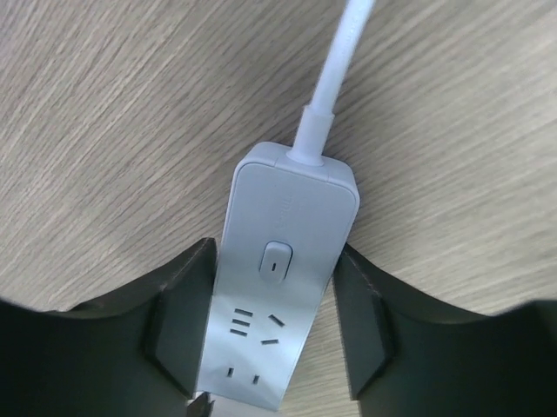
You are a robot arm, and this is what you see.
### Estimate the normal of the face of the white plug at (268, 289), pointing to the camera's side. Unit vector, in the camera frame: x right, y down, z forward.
(-0.13, 0.42, -0.90)

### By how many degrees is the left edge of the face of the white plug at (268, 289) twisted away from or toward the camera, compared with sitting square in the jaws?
away by 7 deg

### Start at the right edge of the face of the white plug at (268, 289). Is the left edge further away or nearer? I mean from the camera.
further away

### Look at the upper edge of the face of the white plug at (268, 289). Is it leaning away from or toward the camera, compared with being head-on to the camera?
toward

